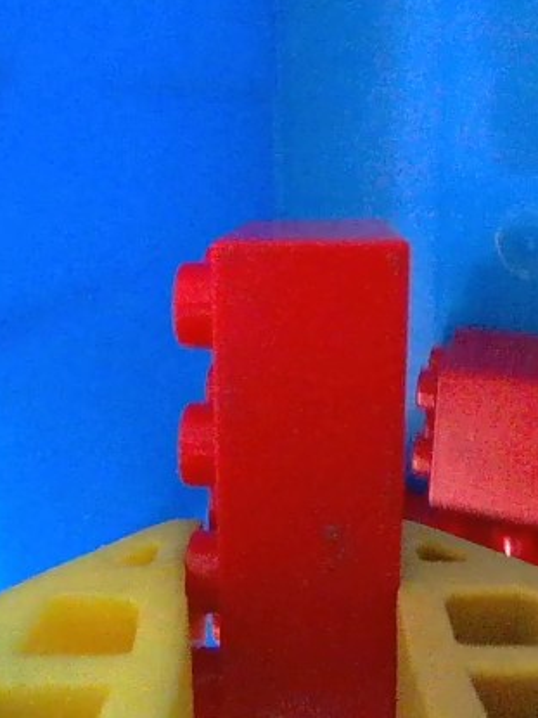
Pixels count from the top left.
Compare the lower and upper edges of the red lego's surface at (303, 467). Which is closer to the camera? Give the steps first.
Normal (right, down, forward): x=-0.05, y=0.22, z=-0.97
Result: the upper edge

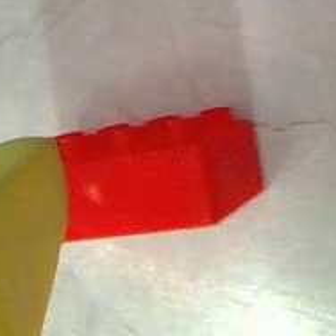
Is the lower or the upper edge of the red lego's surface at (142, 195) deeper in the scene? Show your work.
Normal (right, down, forward): x=-0.45, y=0.22, z=-0.87
Result: the lower edge

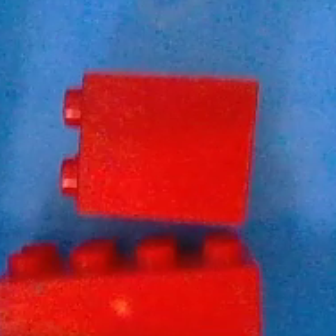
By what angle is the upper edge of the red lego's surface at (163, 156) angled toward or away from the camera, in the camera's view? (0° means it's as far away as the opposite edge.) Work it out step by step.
Normal (right, down, forward): x=-0.02, y=0.07, z=-1.00
Result: 3° toward the camera

